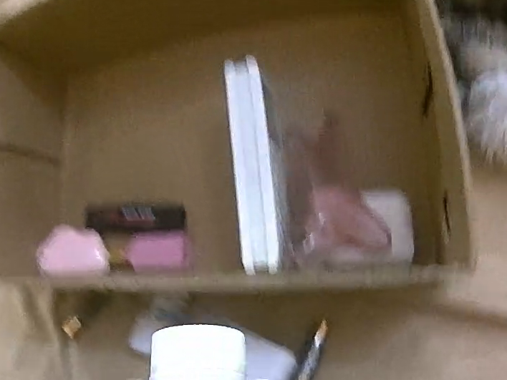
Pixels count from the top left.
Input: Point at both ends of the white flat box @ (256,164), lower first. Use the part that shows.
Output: (268,273) and (241,57)
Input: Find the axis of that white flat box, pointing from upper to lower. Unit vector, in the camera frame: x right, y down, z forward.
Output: (0.11, 0.97, -0.20)
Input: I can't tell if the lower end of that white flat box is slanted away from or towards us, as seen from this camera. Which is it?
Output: Towards us
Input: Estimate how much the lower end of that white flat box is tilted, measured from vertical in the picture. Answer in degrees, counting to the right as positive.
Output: 7
